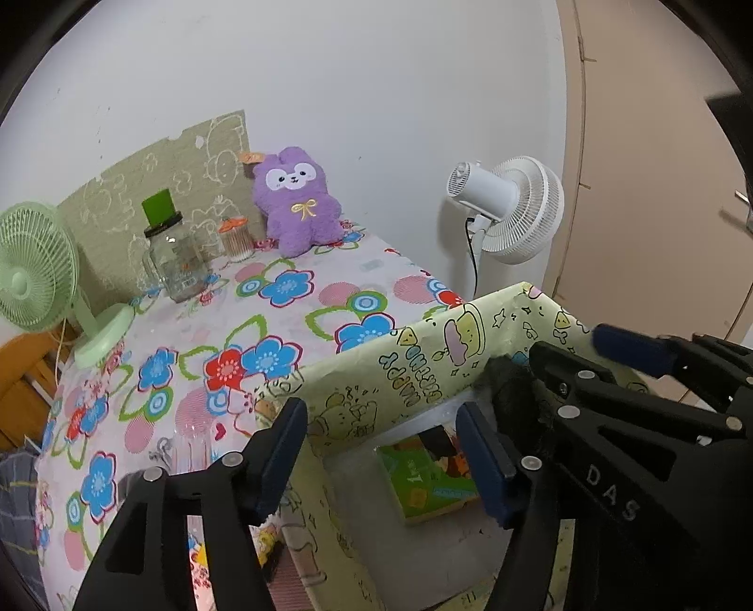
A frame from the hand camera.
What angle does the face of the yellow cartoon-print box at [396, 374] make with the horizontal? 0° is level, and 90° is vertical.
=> 84 deg
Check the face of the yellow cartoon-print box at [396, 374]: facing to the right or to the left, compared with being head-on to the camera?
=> to the right
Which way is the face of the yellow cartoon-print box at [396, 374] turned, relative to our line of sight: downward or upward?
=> downward
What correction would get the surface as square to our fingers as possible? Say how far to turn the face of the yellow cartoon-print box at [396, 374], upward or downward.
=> turn it upward by 17 deg
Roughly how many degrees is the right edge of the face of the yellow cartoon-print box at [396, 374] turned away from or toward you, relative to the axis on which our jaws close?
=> away from me by 23 deg
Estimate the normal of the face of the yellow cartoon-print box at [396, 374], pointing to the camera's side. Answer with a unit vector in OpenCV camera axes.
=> (0.40, 0.44, -0.81)
